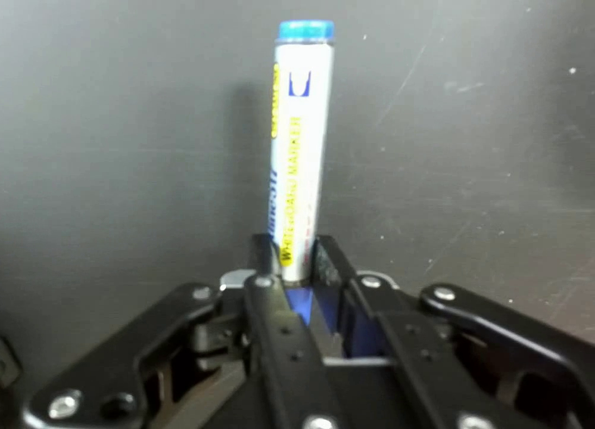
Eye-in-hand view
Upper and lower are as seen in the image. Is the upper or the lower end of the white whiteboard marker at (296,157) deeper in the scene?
Lower
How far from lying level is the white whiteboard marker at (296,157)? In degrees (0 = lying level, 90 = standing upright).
7°
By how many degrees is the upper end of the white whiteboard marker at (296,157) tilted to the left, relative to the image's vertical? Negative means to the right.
-2
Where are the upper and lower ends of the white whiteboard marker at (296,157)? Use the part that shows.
(302,20) and (292,283)
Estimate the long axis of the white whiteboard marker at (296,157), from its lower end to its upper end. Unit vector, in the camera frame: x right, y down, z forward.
(0.04, -0.92, -0.40)
